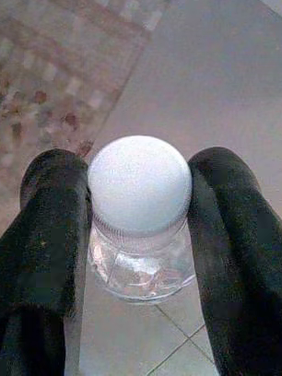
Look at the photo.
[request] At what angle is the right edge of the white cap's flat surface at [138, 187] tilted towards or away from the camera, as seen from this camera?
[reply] 1 degree towards
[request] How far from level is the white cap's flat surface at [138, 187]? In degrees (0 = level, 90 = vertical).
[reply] 32 degrees
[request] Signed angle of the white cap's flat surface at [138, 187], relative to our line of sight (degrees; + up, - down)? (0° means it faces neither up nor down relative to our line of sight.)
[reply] 19
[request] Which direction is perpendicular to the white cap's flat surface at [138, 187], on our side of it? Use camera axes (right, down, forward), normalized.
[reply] x=-0.01, y=-0.32, z=-0.95
